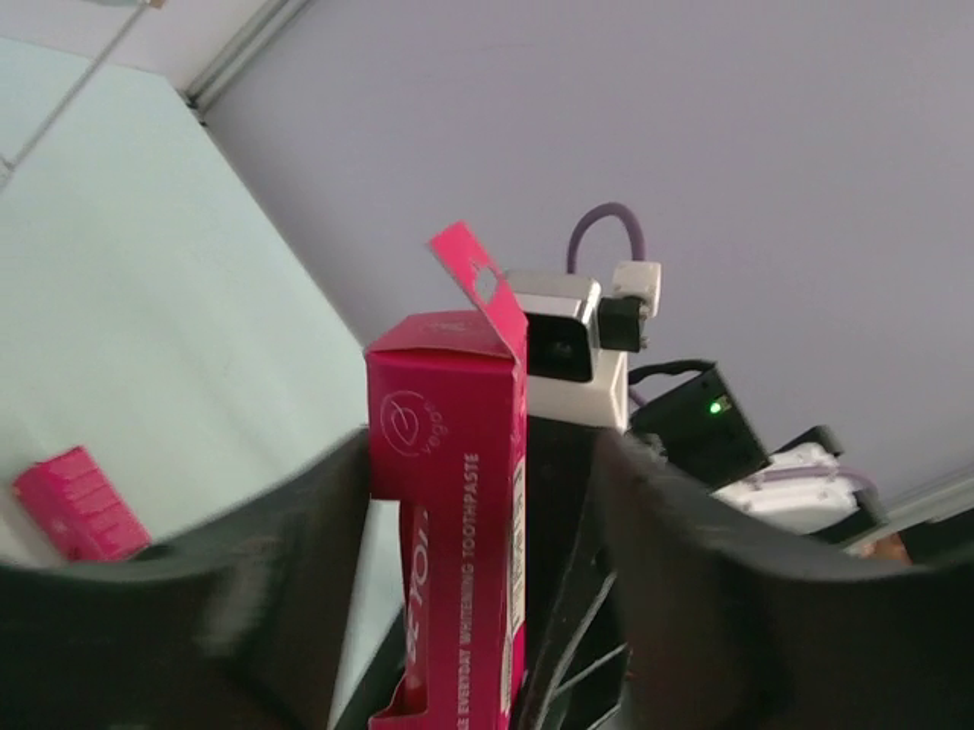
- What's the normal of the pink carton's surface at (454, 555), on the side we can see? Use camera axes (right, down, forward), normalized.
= [-0.07, 0.23, -0.97]
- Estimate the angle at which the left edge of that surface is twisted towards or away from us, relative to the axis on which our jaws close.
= 4 deg away from us.
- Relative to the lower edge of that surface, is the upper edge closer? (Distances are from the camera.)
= Yep.
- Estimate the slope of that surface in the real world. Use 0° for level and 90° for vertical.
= 81 deg.
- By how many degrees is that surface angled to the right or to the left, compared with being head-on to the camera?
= 8 deg to the left.
